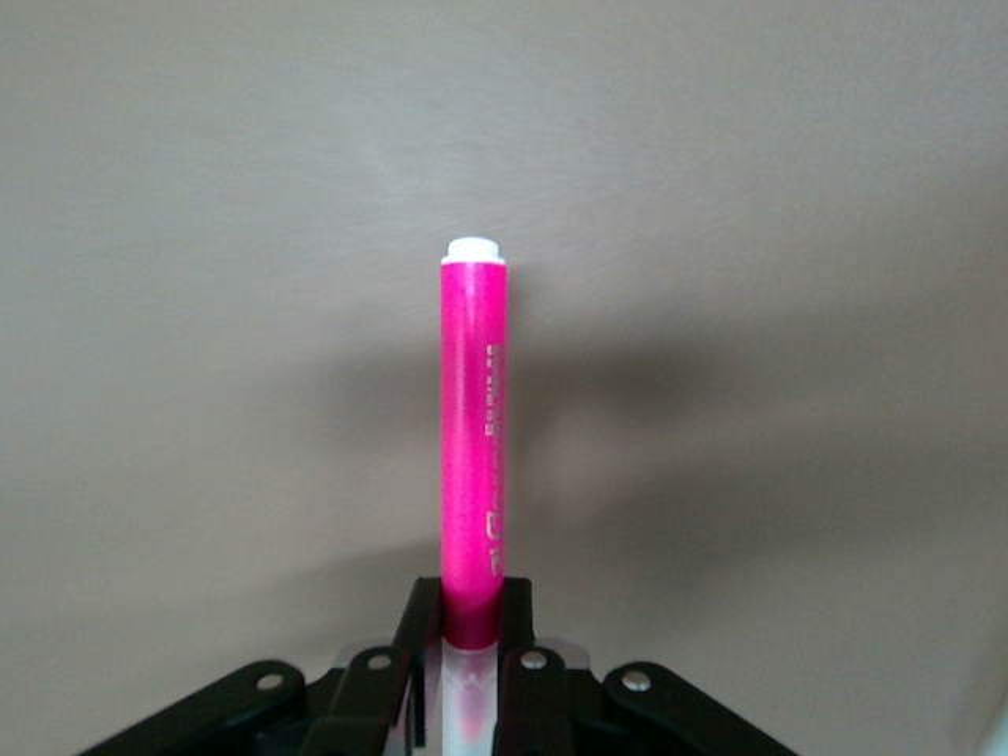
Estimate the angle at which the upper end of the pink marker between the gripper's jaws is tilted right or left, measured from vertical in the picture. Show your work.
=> Ends: upper (471, 238); lower (473, 648)
Result: 0°
